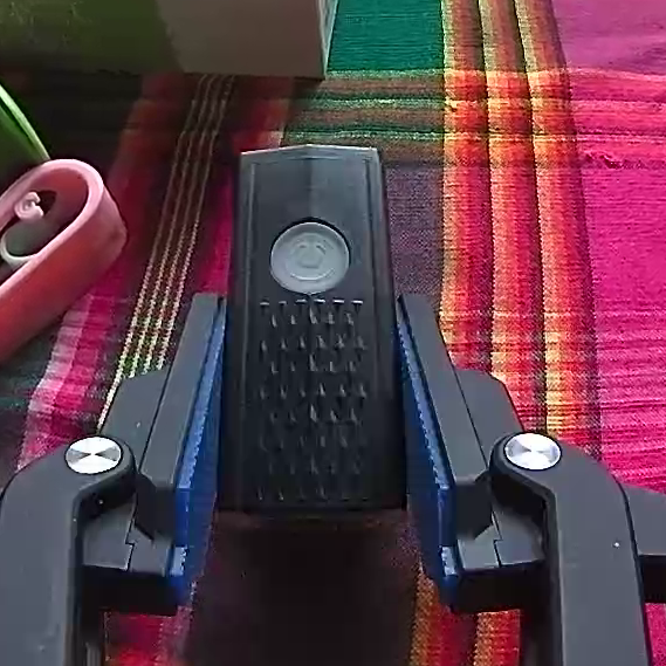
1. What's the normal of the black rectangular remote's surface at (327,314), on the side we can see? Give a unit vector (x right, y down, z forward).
(-0.03, -0.35, -0.94)
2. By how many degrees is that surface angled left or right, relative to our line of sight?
Left by 2 degrees.
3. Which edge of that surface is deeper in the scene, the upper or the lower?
The upper edge.
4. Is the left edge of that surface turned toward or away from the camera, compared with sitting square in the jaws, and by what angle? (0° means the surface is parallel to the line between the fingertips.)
Away from the camera by 4 degrees.
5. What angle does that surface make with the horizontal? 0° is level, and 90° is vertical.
4 degrees.
